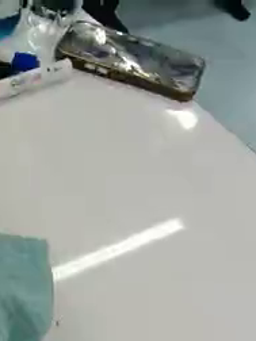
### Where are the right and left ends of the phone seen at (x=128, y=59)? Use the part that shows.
(x=201, y=84) and (x=59, y=38)

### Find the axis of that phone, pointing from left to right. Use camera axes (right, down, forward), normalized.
x=0.90, y=0.43, z=0.08

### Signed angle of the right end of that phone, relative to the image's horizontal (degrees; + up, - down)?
-18

